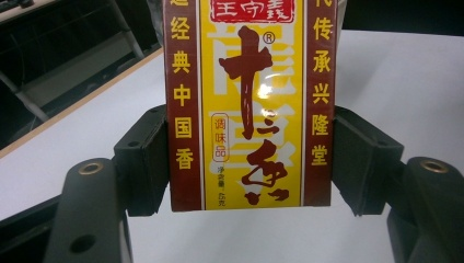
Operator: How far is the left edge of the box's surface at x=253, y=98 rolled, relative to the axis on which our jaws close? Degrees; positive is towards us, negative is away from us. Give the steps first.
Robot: Normal (right, down, forward): x=0.04, y=0.07, z=-1.00
Line between the fingertips: x=1.00, y=0.00, z=0.00
Result: 2
